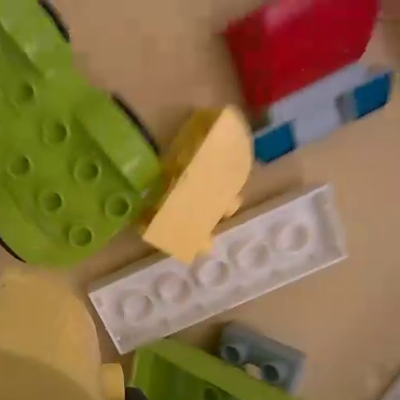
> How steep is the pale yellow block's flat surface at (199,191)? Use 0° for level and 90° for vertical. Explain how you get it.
Normal (right, down, forward): x=0.31, y=0.19, z=-0.93
Up: x=0.28, y=0.23, z=-0.93
Result: 3°
